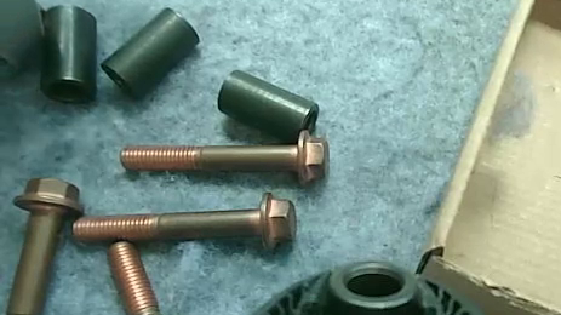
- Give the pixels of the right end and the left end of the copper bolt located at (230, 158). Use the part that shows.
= (327, 158) and (120, 158)
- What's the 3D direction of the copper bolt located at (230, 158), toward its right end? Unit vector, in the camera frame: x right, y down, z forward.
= (0.97, -0.01, -0.23)
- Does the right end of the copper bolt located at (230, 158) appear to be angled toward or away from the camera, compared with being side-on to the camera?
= Toward.
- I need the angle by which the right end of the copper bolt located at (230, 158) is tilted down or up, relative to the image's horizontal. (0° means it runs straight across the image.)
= 0 deg.
